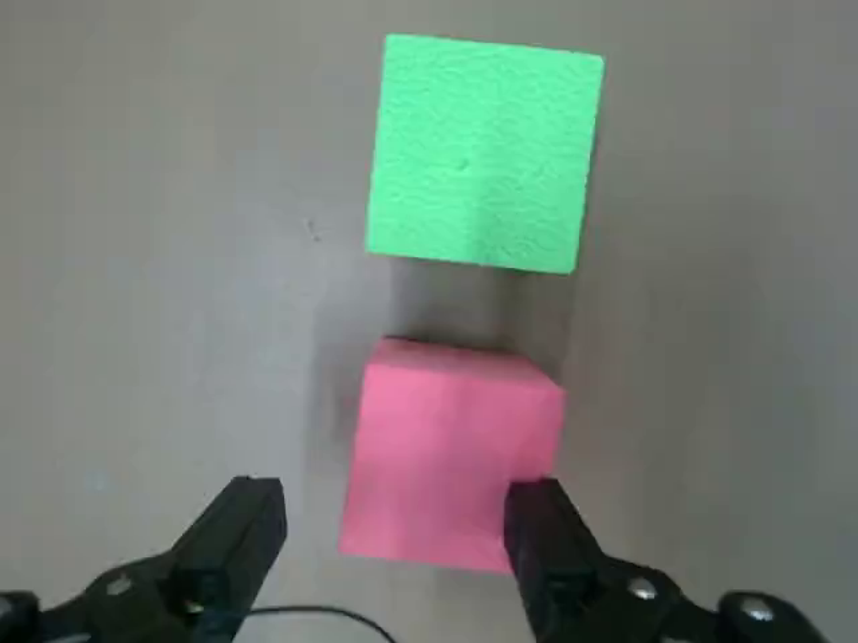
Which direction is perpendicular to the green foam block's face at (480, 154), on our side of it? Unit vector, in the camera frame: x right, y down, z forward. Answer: [0.01, 0.09, -1.00]
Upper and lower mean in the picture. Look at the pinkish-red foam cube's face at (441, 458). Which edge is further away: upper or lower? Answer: Lower.
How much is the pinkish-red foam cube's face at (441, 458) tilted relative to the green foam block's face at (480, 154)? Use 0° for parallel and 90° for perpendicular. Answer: 3°.
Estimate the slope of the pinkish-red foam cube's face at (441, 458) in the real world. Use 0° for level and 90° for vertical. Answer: 0°.
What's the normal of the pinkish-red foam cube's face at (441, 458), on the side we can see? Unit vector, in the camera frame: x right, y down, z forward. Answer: [-0.04, 0.09, -1.00]
